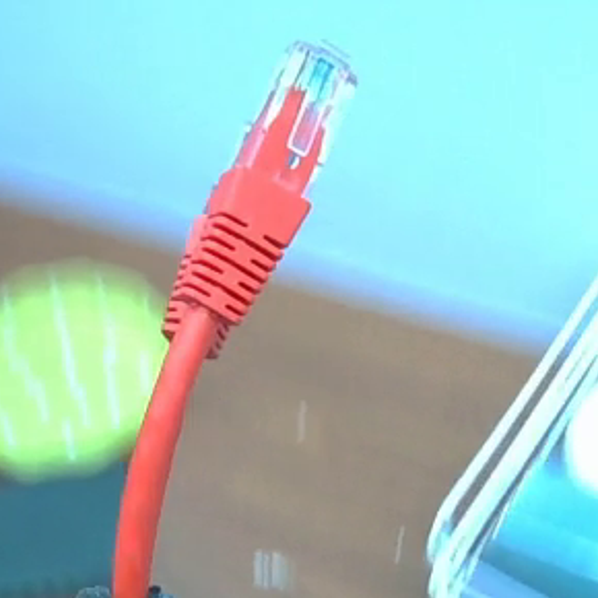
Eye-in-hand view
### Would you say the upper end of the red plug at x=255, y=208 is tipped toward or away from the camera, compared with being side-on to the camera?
Away.

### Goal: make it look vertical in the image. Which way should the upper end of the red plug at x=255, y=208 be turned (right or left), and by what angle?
Turn it left by 28 degrees.

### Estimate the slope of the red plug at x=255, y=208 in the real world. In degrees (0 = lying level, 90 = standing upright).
34 degrees.

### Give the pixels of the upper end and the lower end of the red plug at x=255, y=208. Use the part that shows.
x=337, y=53 and x=183, y=345

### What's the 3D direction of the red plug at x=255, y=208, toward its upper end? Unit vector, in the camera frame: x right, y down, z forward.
(0.47, -0.87, 0.13)

